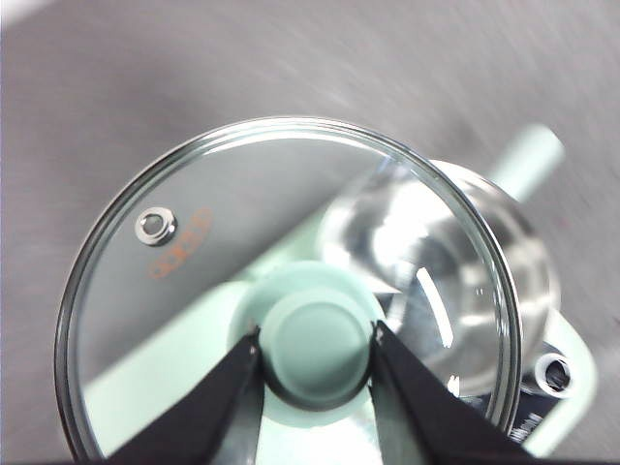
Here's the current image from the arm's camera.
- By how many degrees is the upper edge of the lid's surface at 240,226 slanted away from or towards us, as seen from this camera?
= 7 degrees away from us
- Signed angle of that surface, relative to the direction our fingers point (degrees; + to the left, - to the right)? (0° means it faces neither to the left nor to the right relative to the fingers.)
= -9
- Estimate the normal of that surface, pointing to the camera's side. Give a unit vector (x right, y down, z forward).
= [0.12, -0.11, -0.99]
